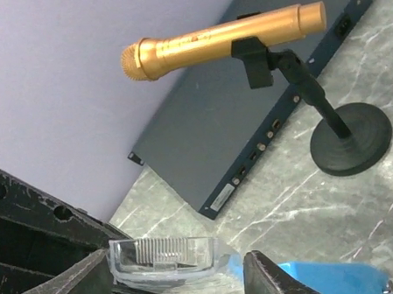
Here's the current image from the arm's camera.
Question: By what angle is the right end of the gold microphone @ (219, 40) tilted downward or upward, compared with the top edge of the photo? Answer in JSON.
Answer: {"direction": "up", "degrees": 15}

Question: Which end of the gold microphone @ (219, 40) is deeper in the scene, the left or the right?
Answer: Left.

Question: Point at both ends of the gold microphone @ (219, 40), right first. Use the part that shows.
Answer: (325, 12) and (122, 68)

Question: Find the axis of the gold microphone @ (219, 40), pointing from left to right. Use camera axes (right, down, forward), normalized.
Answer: x=0.87, y=-0.11, z=-0.48

